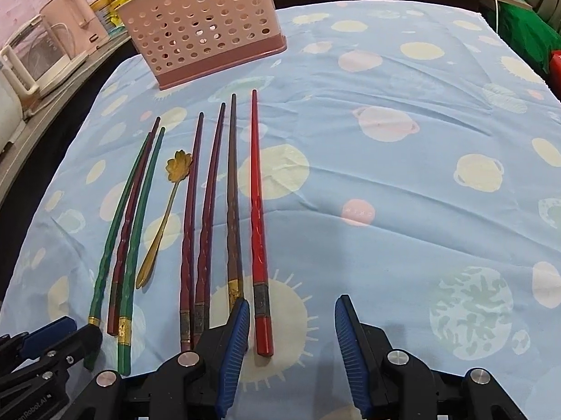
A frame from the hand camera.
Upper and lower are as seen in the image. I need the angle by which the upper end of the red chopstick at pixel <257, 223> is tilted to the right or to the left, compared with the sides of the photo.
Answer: Left by 3°.
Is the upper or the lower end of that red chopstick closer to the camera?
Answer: Lower.
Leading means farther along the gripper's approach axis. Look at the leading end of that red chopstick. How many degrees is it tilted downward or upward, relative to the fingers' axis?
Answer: Up by 44°.
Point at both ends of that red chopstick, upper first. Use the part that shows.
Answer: <254, 90> and <266, 357>
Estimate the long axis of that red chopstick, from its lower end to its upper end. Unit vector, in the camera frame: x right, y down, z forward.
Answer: x=-0.08, y=-0.80, z=0.59
